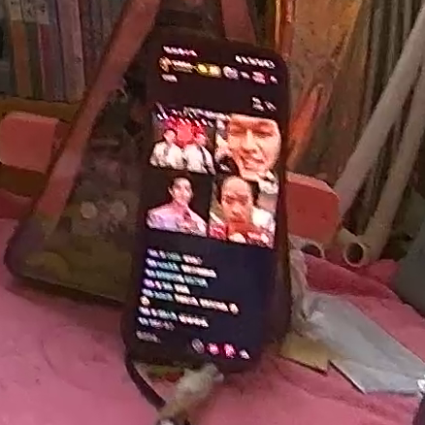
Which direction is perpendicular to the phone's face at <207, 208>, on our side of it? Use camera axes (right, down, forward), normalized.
(0.09, -0.09, -0.99)

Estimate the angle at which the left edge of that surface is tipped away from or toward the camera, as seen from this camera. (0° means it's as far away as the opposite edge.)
5° toward the camera

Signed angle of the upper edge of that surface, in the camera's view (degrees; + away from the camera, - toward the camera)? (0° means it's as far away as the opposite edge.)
5

